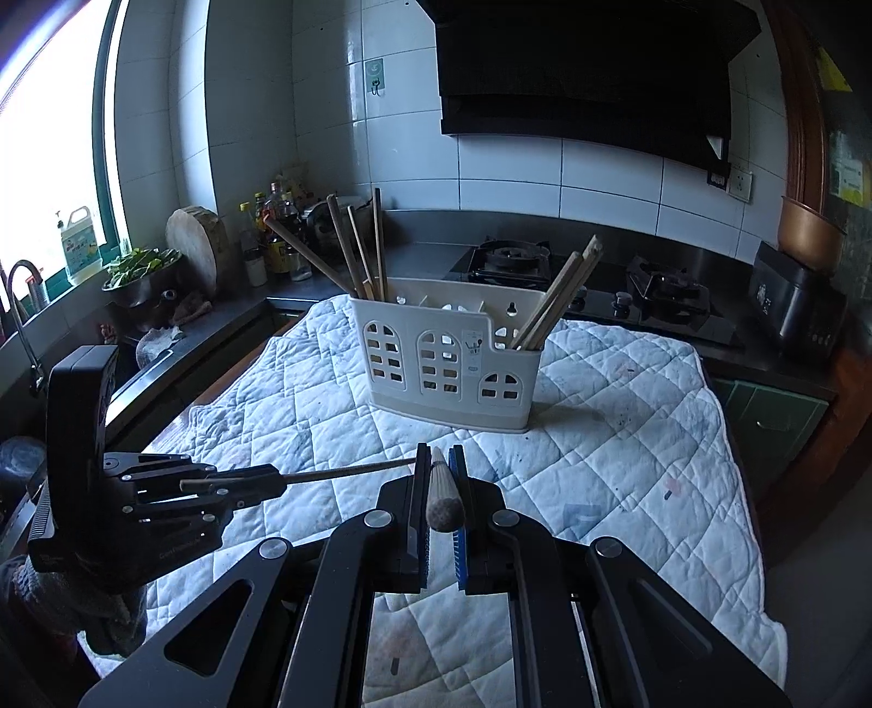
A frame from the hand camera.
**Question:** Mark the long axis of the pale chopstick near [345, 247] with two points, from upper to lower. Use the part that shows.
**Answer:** [329, 195] and [363, 299]

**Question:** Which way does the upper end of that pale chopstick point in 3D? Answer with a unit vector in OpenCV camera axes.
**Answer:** (-0.18, -0.77, -0.61)

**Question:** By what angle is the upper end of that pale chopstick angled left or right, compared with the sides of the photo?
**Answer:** left by 18°

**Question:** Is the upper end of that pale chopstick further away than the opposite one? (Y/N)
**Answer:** N

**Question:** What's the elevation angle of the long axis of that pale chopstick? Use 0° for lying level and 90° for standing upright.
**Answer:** 80°

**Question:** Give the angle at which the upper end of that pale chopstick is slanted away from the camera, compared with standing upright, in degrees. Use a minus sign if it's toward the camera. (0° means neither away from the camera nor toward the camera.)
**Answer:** -3

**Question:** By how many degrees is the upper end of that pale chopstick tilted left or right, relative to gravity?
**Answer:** left by 9°

